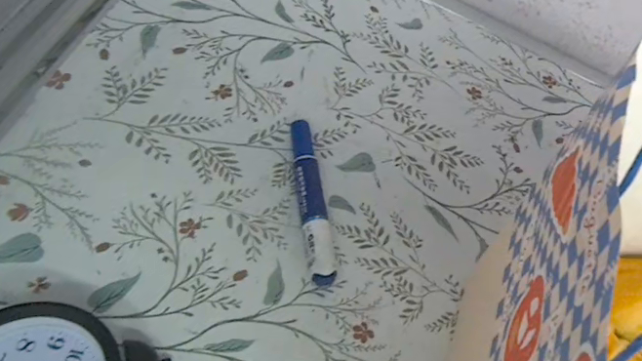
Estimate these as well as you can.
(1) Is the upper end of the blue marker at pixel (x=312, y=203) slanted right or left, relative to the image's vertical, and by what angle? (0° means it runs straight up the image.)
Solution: 10° left
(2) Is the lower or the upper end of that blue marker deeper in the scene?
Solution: Upper
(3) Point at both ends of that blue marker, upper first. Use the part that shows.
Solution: (x=297, y=120) and (x=327, y=286)
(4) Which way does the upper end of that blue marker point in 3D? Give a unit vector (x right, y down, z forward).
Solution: [-0.17, -0.84, 0.51]
